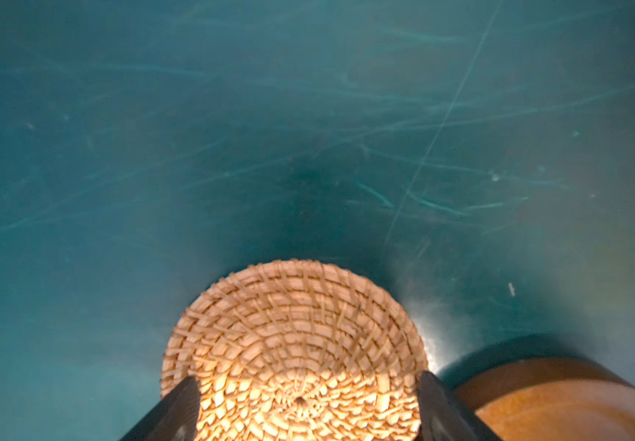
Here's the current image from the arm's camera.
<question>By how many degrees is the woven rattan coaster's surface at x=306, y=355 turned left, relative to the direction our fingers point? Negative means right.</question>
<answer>2</answer>
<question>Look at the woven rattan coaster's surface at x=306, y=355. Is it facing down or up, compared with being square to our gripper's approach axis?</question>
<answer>up</answer>
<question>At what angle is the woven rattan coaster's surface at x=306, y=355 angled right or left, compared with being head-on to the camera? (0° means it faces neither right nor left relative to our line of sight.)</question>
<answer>left by 3 degrees</answer>
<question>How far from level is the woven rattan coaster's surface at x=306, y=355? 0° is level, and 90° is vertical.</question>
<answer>5 degrees</answer>
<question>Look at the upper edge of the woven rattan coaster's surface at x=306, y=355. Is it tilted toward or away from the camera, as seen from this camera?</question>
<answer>toward</answer>
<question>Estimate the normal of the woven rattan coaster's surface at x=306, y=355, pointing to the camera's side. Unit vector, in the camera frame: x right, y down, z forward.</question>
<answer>x=0.00, y=0.15, z=-0.99</answer>
